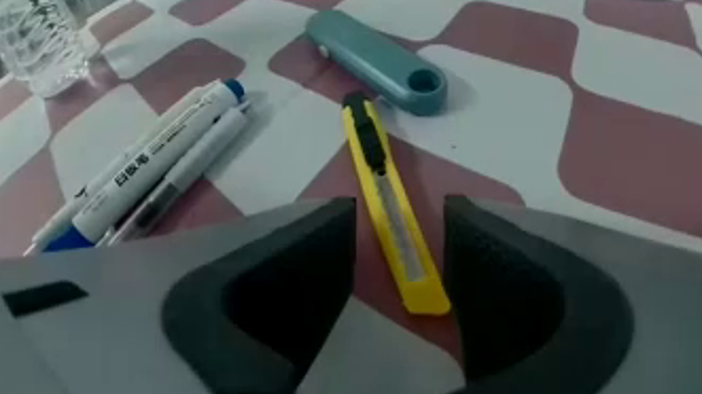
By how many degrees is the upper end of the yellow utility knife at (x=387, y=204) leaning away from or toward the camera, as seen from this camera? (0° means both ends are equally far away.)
Away by 23°.
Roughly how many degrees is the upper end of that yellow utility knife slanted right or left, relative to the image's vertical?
Left by 18°.
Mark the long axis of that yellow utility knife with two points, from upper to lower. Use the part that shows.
(x=354, y=95) and (x=428, y=321)
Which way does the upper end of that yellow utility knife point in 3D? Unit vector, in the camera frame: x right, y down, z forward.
x=-0.23, y=-0.89, z=0.39
